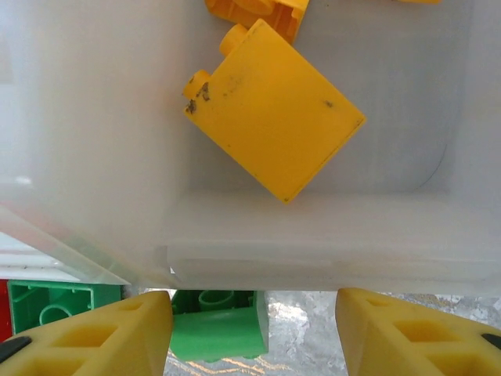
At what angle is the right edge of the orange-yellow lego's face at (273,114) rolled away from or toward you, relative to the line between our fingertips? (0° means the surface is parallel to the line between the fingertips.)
2° toward me

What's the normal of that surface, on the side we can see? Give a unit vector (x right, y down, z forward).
[-0.04, 0.15, -0.99]

